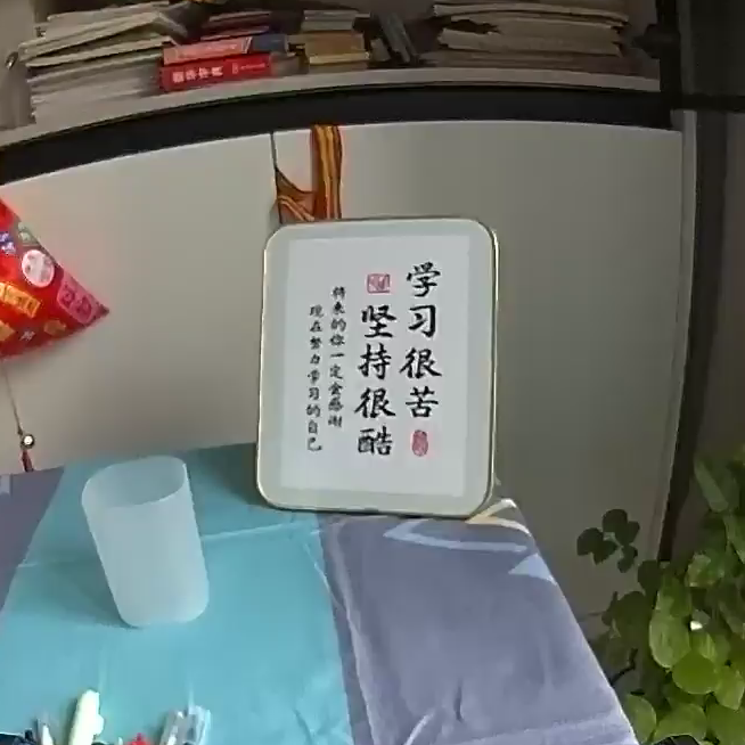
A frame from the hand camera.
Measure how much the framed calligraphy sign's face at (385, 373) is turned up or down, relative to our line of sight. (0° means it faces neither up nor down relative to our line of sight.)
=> up by 6 deg
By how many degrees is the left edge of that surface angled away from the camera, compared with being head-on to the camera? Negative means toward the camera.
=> 11
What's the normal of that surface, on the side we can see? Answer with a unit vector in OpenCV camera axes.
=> x=-0.21, y=-0.10, z=-0.97
